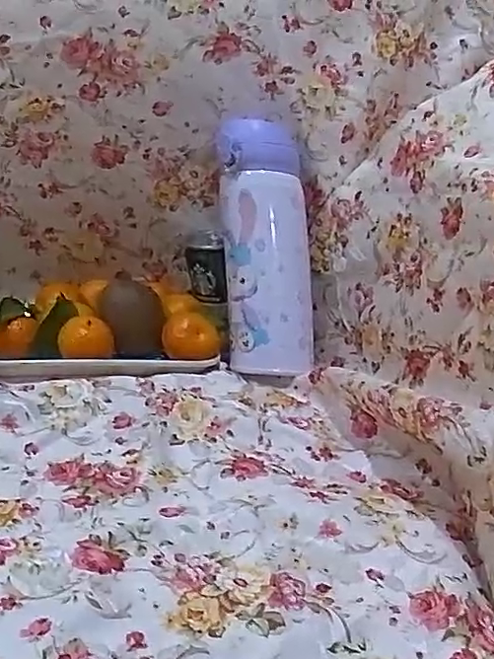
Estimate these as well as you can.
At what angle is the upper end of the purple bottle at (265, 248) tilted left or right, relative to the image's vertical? Left by 5 degrees.
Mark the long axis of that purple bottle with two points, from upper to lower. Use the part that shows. (250, 118) and (273, 380)
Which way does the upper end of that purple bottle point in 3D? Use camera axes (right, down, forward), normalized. [-0.01, -1.00, 0.00]
